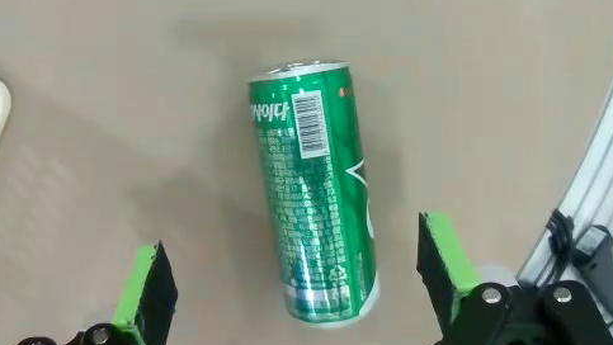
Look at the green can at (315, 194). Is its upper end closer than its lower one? yes
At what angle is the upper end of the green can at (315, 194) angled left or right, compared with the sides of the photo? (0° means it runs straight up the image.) left by 9 degrees
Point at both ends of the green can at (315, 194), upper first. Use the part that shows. (294, 63) and (335, 326)
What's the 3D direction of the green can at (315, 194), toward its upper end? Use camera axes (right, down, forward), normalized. x=-0.15, y=-0.95, z=-0.27
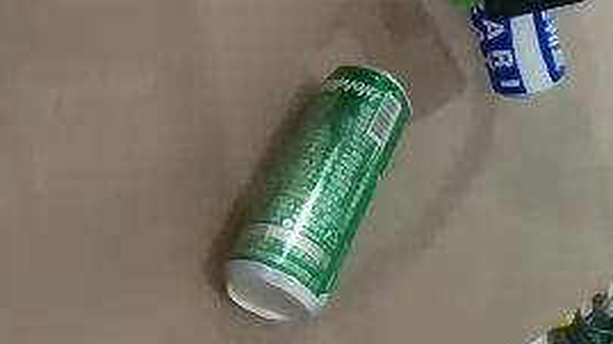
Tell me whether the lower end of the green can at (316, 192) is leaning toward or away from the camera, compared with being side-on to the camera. toward
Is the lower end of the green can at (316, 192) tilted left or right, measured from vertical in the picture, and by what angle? left by 26 degrees
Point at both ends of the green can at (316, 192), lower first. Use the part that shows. (257, 317) and (379, 69)
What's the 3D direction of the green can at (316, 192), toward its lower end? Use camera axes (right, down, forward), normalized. x=-0.41, y=0.79, z=-0.46
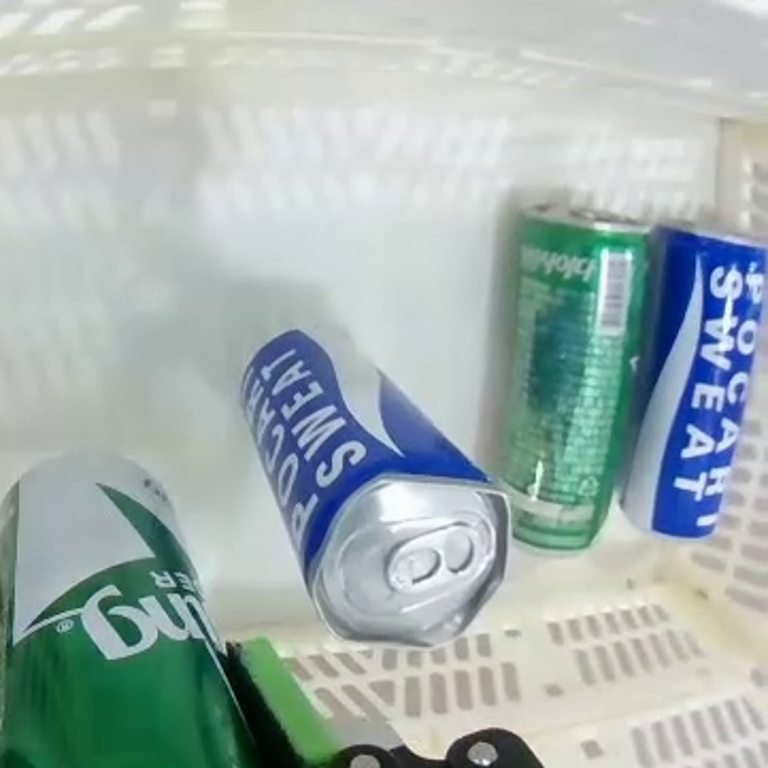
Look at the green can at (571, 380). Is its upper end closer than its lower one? yes
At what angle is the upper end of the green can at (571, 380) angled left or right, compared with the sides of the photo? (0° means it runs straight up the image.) right by 6 degrees
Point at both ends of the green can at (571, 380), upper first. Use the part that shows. (582, 209) and (545, 549)
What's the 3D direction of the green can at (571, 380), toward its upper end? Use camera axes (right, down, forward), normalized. x=0.04, y=-0.95, z=-0.30
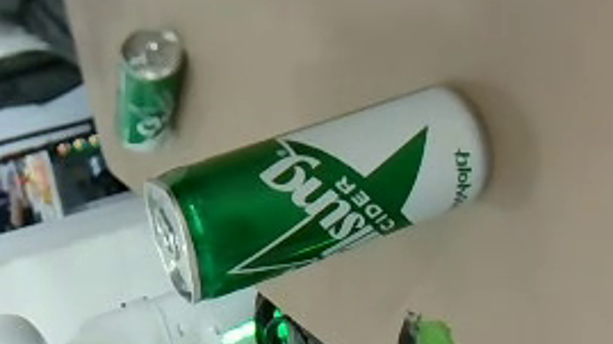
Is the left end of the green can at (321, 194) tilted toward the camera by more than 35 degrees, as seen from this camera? no
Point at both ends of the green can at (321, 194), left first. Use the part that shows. (159, 257) and (482, 127)
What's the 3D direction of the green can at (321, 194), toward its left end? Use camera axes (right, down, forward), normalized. x=-0.86, y=0.33, z=-0.39
